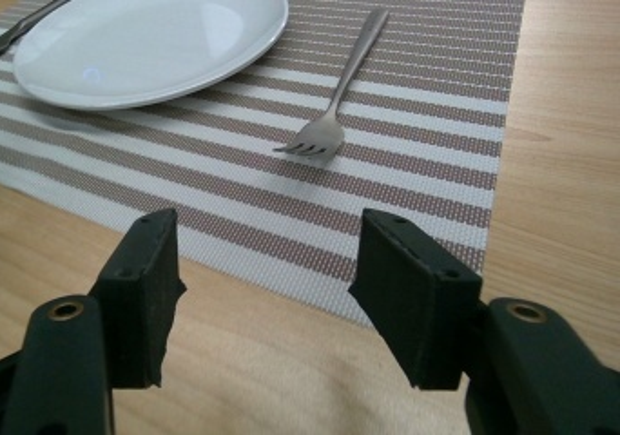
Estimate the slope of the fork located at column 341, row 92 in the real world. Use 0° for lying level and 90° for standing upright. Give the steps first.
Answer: Ends: lower column 308, row 166; upper column 379, row 6
Axis, upper to lower (right, down, forward): x=-0.30, y=0.75, z=-0.60
Up: x=0.01, y=-0.62, z=-0.79
Result: 0°.
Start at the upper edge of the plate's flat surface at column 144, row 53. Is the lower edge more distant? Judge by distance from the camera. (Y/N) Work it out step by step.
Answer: Normal (right, down, forward): x=0.01, y=-0.62, z=-0.78
Result: N
